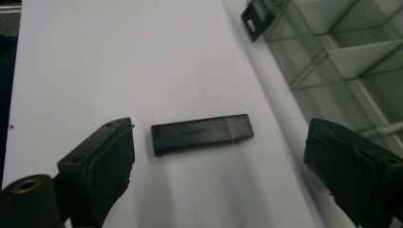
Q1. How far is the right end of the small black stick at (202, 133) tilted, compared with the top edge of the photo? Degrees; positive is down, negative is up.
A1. -8

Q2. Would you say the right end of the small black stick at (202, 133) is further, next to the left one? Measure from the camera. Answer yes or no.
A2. Yes.

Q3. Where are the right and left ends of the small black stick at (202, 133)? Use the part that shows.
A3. (252, 125) and (152, 140)

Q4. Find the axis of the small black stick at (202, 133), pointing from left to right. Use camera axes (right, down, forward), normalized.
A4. [0.97, -0.12, 0.22]

